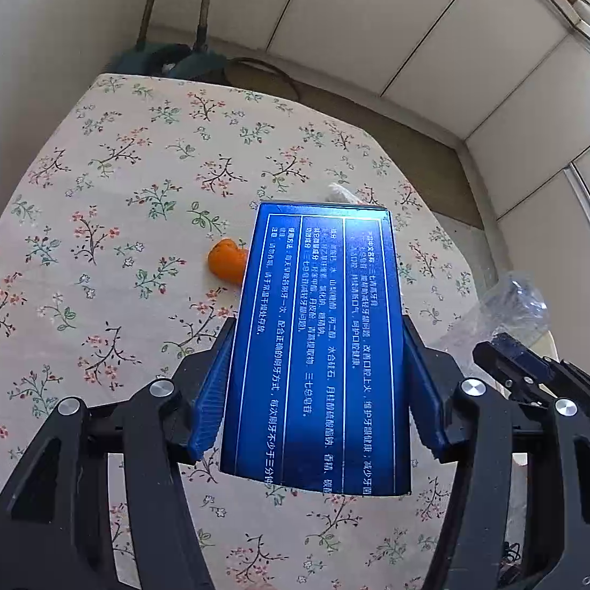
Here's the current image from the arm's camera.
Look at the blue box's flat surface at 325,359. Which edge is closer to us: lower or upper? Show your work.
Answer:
Normal (right, down, forward): [-0.06, -0.48, -0.87]
Result: lower
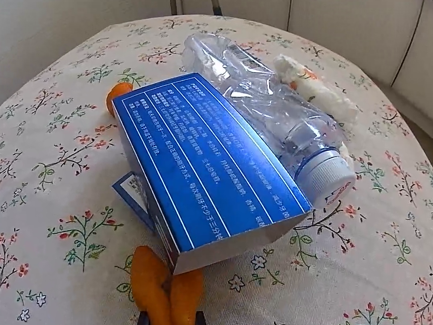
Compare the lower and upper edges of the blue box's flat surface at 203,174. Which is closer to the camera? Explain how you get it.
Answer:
Normal (right, down, forward): [0.03, -0.62, -0.79]
Result: lower
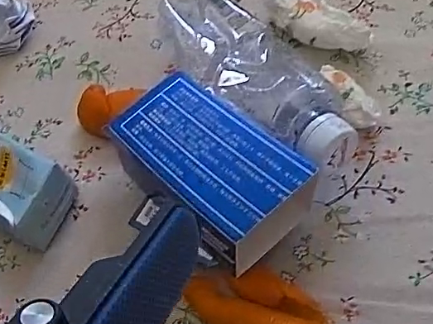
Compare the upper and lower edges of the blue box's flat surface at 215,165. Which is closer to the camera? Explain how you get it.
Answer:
Normal (right, down, forward): [-0.22, -0.53, -0.82]
Result: lower
